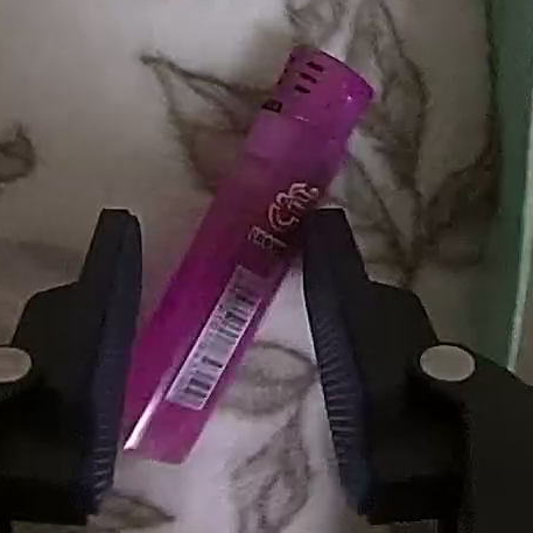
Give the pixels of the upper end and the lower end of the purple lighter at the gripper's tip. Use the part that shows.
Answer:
(x=333, y=58) and (x=134, y=452)
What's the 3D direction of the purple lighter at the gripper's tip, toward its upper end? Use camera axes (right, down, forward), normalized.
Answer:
x=0.44, y=-0.90, z=0.01
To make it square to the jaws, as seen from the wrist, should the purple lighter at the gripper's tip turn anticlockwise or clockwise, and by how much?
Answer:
Turn it anticlockwise by 30 degrees
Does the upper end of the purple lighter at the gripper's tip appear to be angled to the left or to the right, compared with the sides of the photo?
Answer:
Right
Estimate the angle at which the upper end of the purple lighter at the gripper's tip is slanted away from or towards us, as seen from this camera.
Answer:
0 degrees
